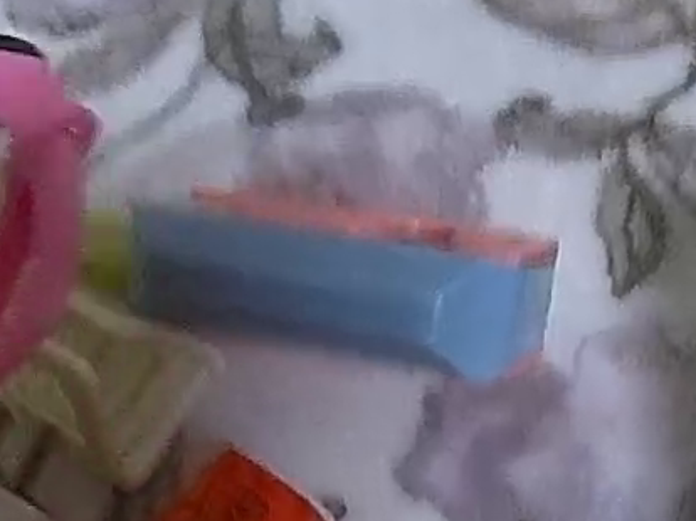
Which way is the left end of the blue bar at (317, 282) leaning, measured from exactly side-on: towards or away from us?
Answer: away
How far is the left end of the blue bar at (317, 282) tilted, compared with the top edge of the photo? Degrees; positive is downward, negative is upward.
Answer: -8
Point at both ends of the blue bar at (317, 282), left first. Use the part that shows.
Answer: (85, 252) and (549, 320)
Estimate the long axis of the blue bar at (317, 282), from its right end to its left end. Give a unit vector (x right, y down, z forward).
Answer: x=-0.94, y=-0.14, z=0.32
